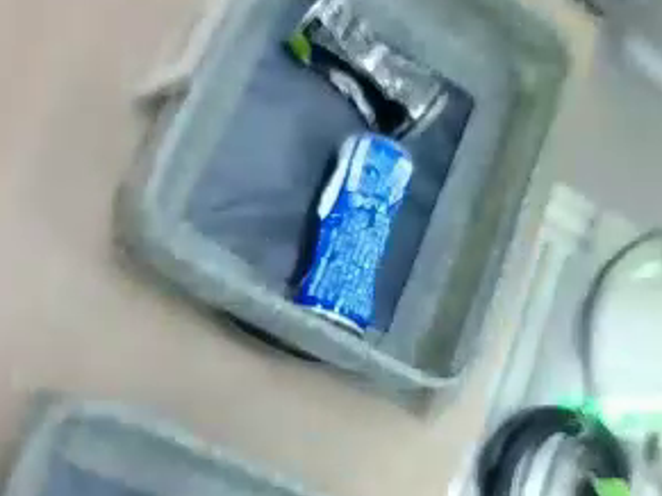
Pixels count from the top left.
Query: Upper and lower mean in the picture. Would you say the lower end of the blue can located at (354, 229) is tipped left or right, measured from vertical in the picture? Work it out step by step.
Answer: Ends: lower (326, 323); upper (381, 135)
Result: Left
